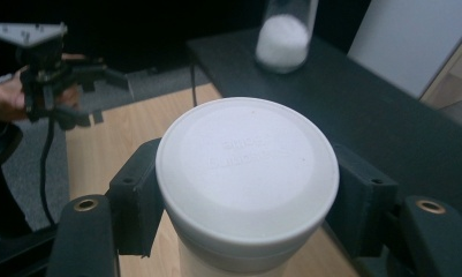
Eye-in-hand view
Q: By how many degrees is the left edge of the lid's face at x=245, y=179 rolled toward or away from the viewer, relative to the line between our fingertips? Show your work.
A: Normal (right, down, forward): x=0.07, y=-0.66, z=-0.75
Line between the fingertips: x=1.00, y=0.01, z=0.06
Result: 1° toward
